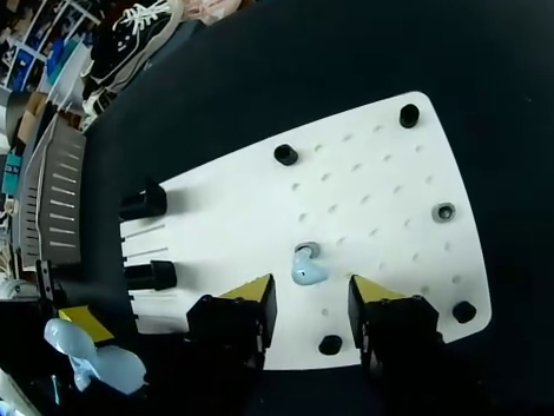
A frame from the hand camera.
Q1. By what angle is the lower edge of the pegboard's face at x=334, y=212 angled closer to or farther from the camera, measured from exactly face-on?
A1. Closer to the camera by 5°.

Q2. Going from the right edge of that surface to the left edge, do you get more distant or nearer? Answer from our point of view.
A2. More distant.

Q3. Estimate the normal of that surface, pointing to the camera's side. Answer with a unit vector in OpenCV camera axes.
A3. x=-0.40, y=-0.10, z=-0.91

